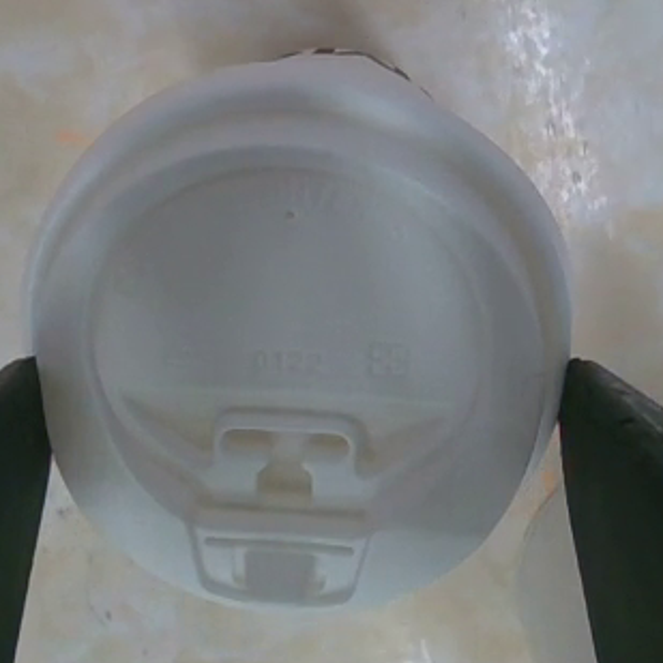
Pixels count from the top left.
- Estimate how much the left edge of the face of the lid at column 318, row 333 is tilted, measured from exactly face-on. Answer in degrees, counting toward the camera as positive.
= 1
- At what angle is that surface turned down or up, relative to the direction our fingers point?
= Up by 32°.
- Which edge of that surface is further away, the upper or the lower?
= The lower edge.
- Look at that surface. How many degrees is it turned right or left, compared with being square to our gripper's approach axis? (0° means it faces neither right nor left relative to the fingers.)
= Right by 1°.
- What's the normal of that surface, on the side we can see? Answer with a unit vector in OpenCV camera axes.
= (0.02, 0.38, -0.92)
